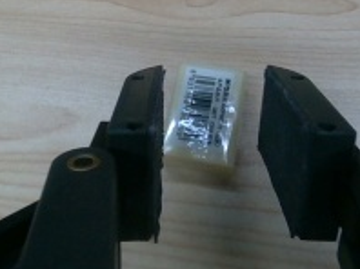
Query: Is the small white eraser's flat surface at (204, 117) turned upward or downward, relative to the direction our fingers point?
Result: Up.
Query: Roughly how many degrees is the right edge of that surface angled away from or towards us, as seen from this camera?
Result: Towards by 1 degree.
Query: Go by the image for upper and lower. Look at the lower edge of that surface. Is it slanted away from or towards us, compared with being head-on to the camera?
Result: Towards.
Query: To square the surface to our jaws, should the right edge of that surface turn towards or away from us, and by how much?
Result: Turn it away from us by 6 degrees.
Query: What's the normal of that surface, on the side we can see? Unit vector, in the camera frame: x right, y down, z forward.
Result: x=-0.08, y=-0.32, z=-0.94
